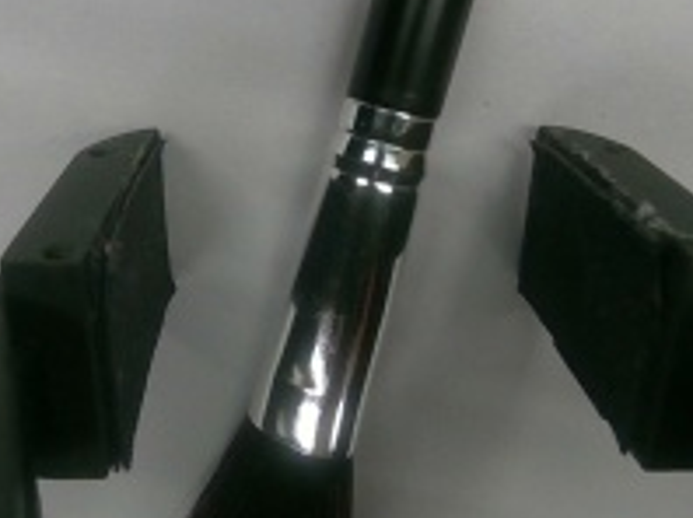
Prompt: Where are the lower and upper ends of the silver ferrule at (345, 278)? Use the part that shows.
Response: (298, 452) and (390, 109)

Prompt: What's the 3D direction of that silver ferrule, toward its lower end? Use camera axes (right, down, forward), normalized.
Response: x=-0.25, y=0.94, z=0.22

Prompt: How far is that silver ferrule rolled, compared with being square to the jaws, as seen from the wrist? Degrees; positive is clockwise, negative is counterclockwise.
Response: 14

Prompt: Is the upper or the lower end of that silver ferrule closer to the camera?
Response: The upper end.

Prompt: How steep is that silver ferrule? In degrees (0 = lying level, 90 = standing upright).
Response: 4 degrees.

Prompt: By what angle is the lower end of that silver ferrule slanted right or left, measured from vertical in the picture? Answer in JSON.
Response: {"direction": "left", "degrees": 15}

